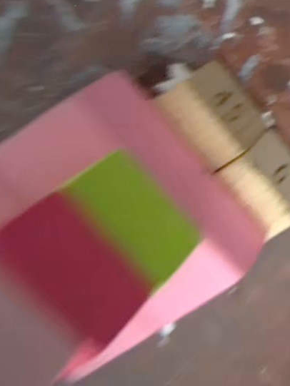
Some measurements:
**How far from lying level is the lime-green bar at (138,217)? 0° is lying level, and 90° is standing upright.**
2 degrees

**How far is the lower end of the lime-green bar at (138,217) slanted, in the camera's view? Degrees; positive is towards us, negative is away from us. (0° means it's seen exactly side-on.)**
-7

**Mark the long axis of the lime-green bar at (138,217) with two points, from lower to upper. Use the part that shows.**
(181,267) and (93,165)

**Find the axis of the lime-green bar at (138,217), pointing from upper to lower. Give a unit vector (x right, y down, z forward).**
(0.62, 0.78, 0.09)

